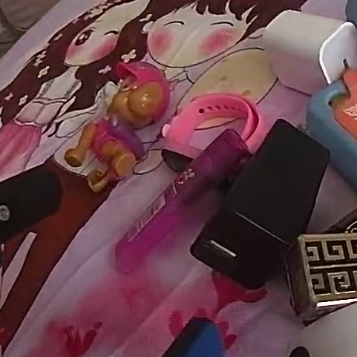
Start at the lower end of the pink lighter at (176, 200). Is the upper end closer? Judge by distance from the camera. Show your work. Ends: upper (239, 134); lower (116, 268)
Axis, lower to upper (right, down, forward): (0.66, -0.68, -0.32)
Result: Yes.
